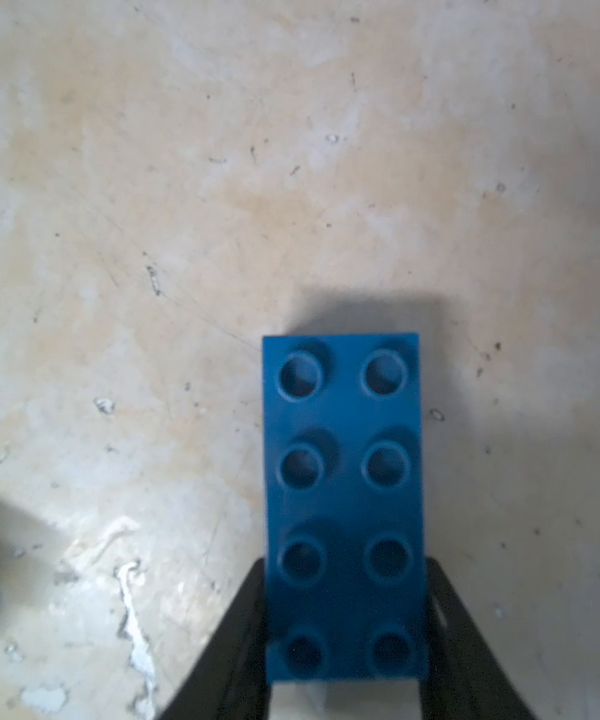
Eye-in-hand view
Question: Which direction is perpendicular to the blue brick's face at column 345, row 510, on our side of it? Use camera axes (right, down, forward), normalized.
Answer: x=-0.10, y=-0.03, z=-0.99

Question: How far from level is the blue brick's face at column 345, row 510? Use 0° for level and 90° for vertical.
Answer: 1°

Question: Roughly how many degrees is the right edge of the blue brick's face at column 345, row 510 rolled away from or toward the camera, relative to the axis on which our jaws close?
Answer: toward by 1°

